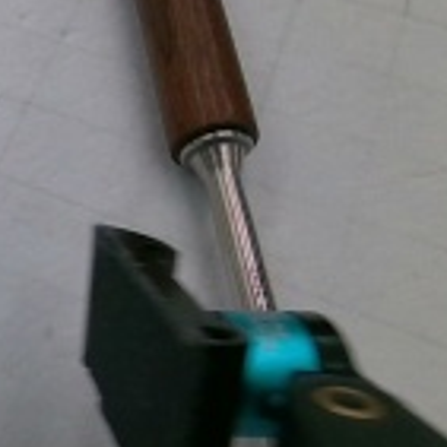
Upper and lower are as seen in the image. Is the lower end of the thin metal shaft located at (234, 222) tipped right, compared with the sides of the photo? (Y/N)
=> Y
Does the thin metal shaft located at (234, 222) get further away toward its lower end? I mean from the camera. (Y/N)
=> N
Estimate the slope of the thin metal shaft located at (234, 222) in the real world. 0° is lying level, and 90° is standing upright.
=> 11°.
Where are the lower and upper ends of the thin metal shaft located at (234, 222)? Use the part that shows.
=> (258, 312) and (210, 135)
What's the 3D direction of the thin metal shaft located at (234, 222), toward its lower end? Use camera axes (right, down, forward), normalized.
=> (0.24, 0.95, -0.19)
